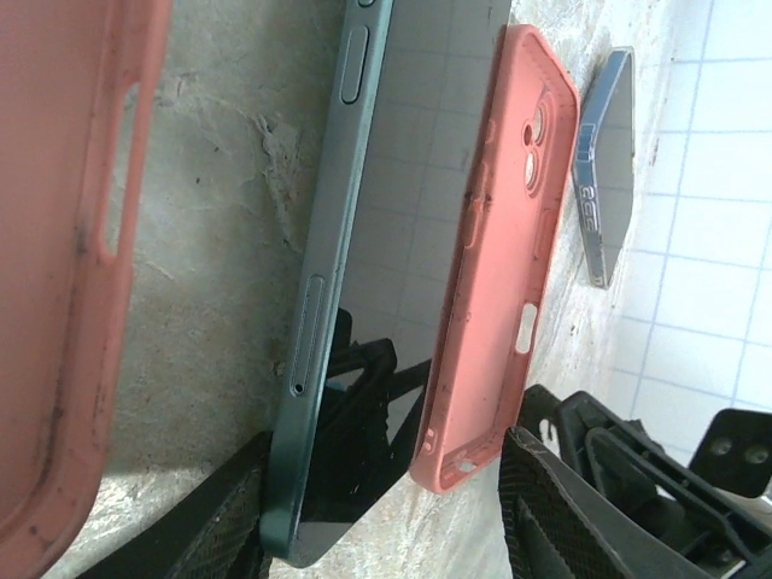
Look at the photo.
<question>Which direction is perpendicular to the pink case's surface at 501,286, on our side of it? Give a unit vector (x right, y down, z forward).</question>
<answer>x=0.82, y=0.18, z=-0.55</answer>
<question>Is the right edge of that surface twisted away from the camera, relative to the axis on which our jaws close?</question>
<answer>Yes.</answer>
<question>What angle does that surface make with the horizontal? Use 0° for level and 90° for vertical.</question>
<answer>1 deg.</answer>
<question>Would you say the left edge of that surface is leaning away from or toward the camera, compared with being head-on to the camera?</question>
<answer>Toward.</answer>
